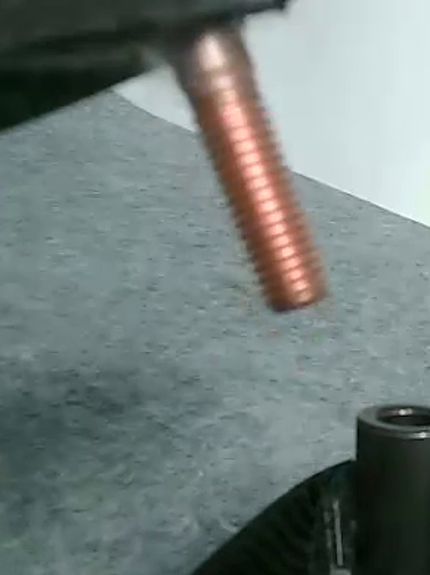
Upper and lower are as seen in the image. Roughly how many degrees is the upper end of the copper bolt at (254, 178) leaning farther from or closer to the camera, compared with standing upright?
Farther by 27 deg

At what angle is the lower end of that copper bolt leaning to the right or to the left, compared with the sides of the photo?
Right by 21 deg

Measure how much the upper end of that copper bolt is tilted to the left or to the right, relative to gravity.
Left by 25 deg

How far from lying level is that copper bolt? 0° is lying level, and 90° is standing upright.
56 deg

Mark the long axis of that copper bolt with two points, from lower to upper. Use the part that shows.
(302, 306) and (198, 32)

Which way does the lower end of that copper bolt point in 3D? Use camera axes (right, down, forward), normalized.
[0.35, 0.94, 0.04]

